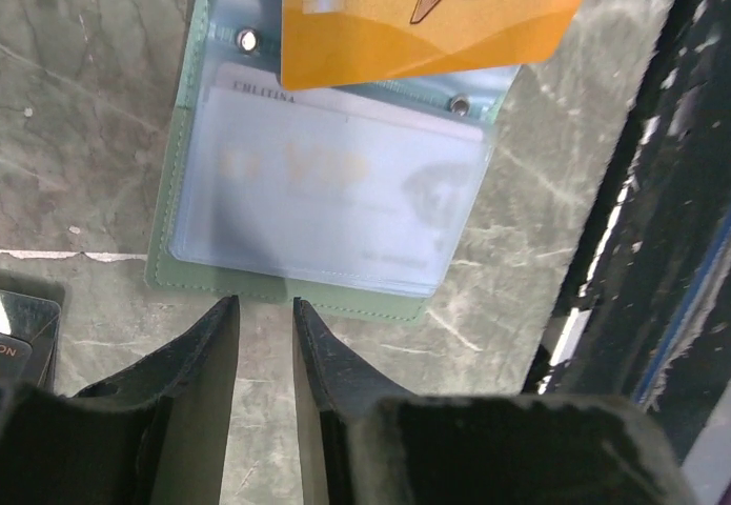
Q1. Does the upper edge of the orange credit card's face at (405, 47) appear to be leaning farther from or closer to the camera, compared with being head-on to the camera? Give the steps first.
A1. Normal (right, down, forward): (0.32, 0.64, -0.70)
Result: closer

